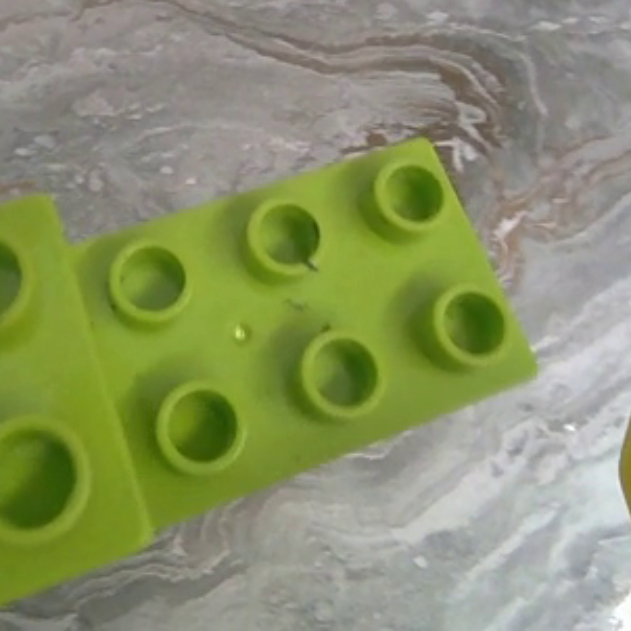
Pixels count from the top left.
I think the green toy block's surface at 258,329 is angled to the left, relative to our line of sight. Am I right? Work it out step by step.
Normal (right, down, forward): x=0.26, y=-0.19, z=-0.95
Result: nope
